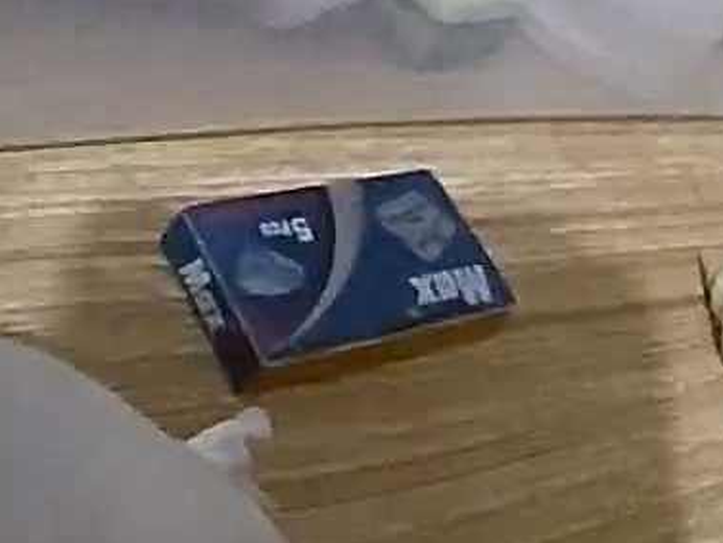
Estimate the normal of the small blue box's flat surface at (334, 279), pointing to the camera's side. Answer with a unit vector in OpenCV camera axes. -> (0.42, -0.58, -0.70)
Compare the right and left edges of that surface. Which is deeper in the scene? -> right
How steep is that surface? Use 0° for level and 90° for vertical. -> 3°
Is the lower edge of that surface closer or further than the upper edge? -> closer
